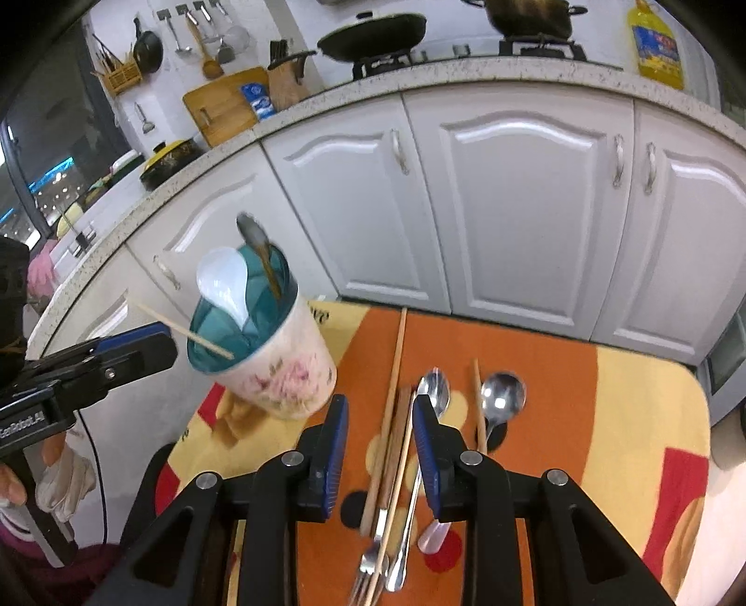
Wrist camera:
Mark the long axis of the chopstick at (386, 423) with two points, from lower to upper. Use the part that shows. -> (364, 536) and (405, 307)
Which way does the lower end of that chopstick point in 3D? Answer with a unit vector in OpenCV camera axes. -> x=-0.18, y=0.71, z=-0.68
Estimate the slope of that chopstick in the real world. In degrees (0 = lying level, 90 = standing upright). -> 0 deg
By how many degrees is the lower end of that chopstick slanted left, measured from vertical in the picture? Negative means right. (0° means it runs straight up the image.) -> 10
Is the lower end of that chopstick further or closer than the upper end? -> Closer
